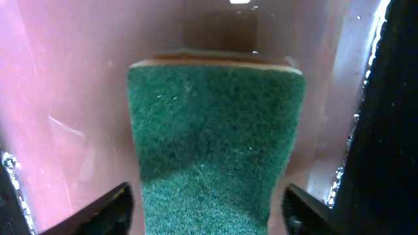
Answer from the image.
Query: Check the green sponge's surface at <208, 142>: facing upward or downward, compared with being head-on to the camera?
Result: Downward.
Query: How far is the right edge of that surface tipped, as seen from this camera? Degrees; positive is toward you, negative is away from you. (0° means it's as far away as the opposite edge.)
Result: 5
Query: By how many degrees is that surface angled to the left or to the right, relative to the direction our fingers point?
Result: To the left by 4°.
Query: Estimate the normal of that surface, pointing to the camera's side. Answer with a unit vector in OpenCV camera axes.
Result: [-0.08, 0.36, -0.93]
